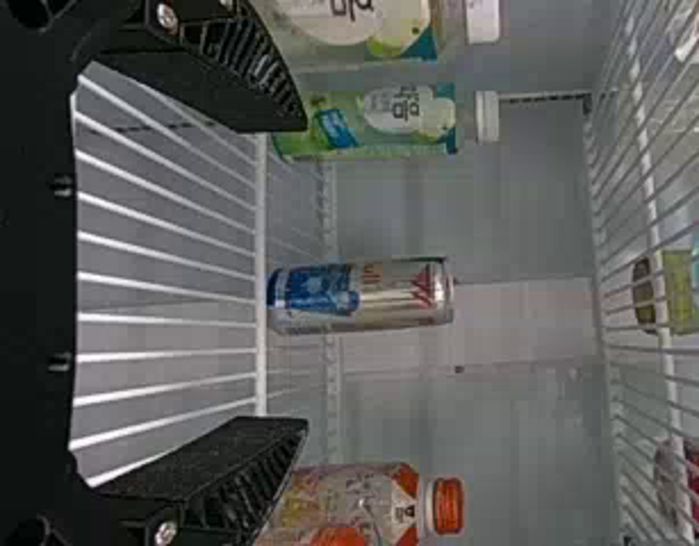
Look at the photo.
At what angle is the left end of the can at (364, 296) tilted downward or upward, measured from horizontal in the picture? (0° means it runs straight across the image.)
6° down.
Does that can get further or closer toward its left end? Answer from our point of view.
Further.
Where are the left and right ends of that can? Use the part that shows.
(267, 306) and (452, 287)
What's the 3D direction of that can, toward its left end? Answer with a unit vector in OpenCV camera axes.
[-0.96, 0.10, 0.26]
